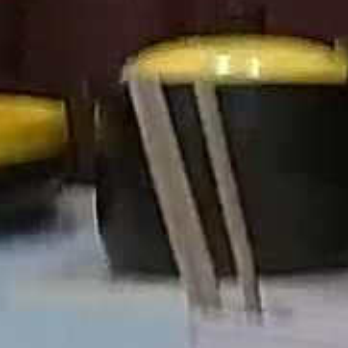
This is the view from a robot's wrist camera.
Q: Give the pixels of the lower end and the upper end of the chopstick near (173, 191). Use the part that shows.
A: (208, 312) and (140, 70)
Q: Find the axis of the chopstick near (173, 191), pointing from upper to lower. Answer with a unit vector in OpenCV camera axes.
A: (0.28, 0.96, -0.02)
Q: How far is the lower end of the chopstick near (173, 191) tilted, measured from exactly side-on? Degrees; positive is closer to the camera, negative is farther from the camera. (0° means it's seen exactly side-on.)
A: 0
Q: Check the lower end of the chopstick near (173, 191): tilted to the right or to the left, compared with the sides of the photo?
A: Right.
